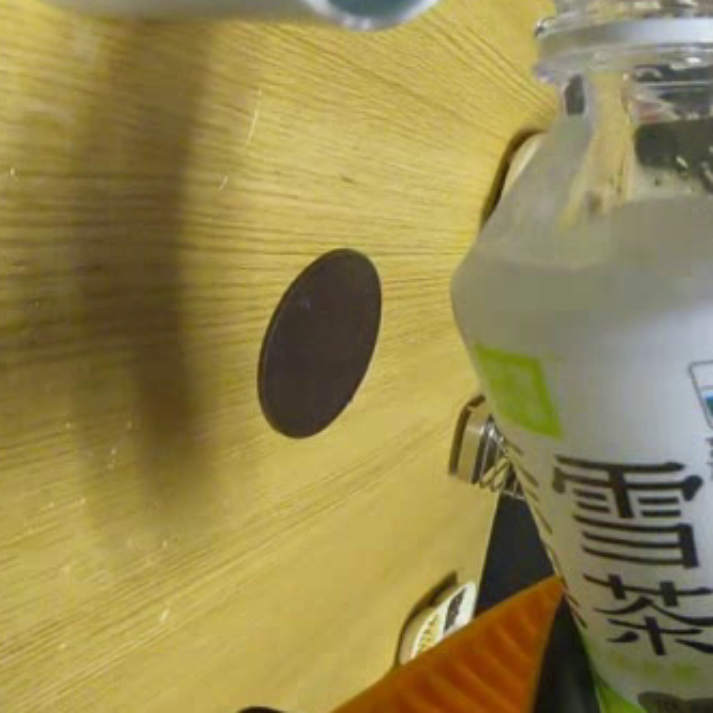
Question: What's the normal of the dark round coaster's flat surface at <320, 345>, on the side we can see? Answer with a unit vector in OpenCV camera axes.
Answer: x=0.82, y=0.29, z=-0.49

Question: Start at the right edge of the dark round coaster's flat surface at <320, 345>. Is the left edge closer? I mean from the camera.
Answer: Yep.

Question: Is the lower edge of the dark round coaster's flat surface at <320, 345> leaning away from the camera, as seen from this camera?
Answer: Yep.

